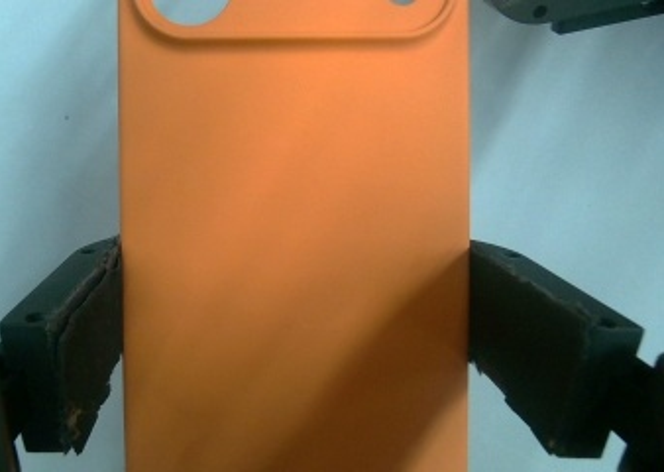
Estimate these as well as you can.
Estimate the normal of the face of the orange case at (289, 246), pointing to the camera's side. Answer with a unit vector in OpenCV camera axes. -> x=0.20, y=0.03, z=-0.98
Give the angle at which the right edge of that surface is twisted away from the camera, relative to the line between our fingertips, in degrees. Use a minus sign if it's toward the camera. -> 1
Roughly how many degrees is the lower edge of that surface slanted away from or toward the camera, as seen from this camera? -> away by 3 degrees
